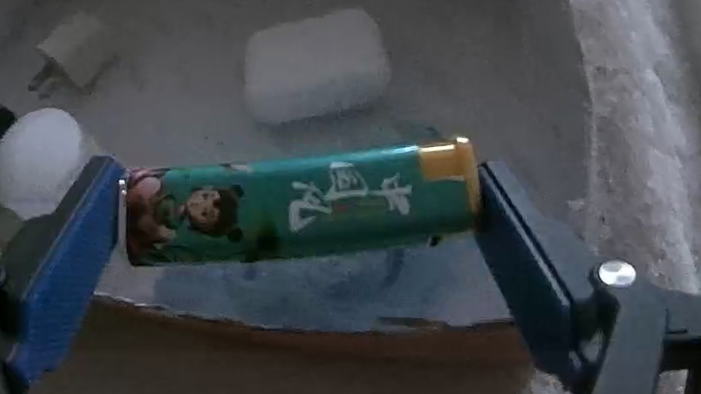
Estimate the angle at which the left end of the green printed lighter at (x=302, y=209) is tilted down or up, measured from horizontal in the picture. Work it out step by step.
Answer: Ends: left (x=123, y=222); right (x=480, y=182)
Result: 6° down
